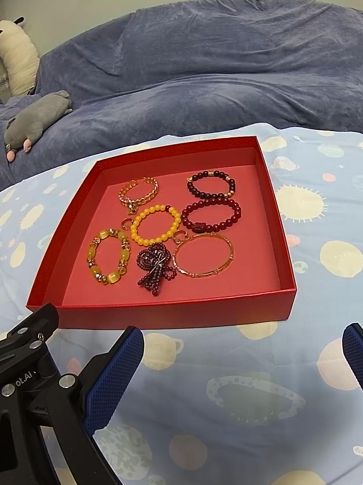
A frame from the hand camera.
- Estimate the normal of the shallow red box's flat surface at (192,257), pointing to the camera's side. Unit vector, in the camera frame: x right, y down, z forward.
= x=-0.23, y=-0.64, z=-0.73
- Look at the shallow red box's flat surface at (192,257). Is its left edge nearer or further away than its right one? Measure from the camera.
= Further away
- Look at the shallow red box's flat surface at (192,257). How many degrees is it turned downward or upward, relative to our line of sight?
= 38 degrees up
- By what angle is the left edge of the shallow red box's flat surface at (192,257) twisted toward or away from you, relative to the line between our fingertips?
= 2 degrees away
